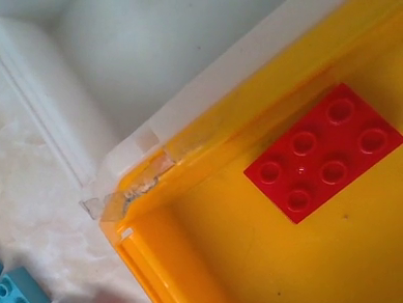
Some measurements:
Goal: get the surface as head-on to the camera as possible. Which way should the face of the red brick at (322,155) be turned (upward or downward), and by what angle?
turn it 2 degrees upward
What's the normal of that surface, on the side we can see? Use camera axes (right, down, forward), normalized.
(-0.14, 0.01, -0.99)
